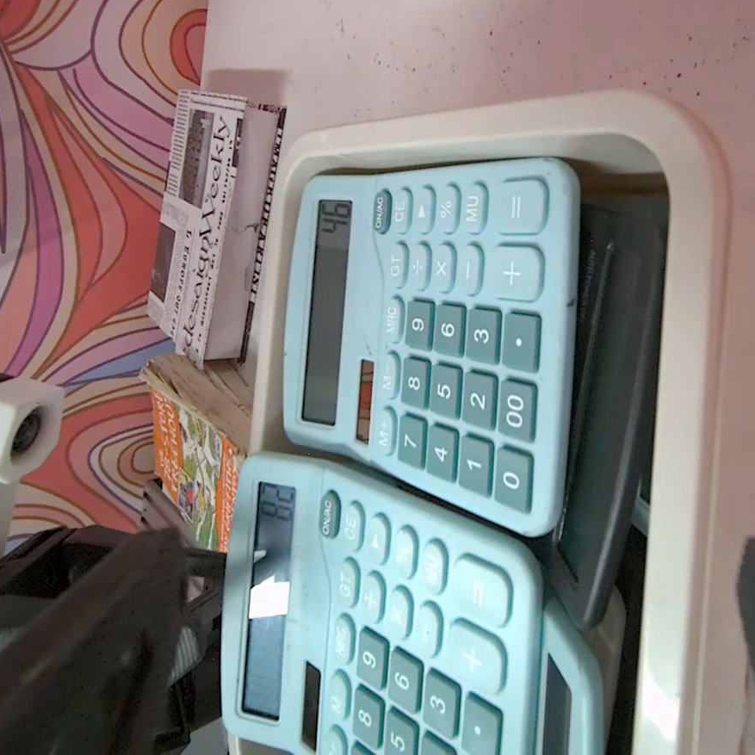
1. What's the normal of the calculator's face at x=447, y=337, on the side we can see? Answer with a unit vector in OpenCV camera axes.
[-0.78, 0.04, -0.63]
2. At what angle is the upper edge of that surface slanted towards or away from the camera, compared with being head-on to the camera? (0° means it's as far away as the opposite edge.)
1 degree towards.
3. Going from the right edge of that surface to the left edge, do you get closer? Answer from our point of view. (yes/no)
No.
